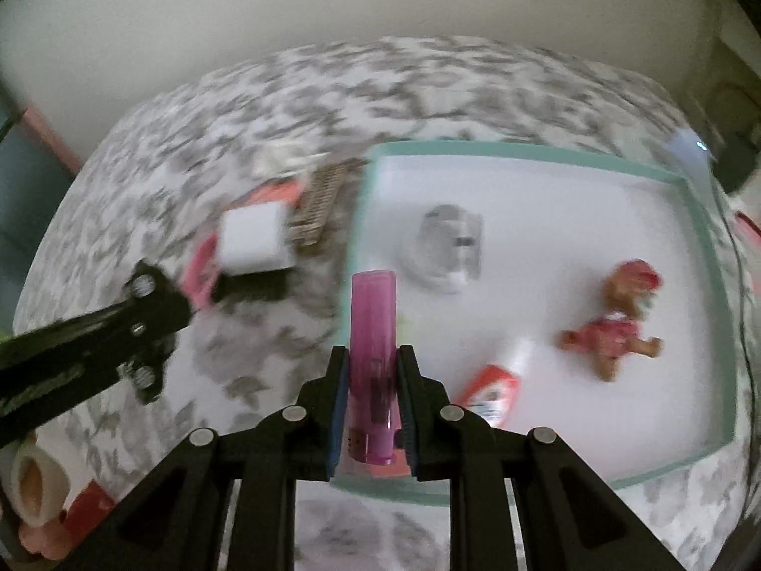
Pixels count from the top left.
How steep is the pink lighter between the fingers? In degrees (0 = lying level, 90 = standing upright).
10 degrees

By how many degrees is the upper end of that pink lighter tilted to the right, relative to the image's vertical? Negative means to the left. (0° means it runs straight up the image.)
0

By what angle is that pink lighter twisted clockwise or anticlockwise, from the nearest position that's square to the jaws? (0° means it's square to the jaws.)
0 degrees

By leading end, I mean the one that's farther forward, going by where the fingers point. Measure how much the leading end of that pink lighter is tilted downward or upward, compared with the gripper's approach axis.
Upward by 60 degrees

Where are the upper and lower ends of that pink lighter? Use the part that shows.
(373,270) and (372,465)

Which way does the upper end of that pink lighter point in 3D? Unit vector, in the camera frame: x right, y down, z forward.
[-0.01, -0.98, 0.22]

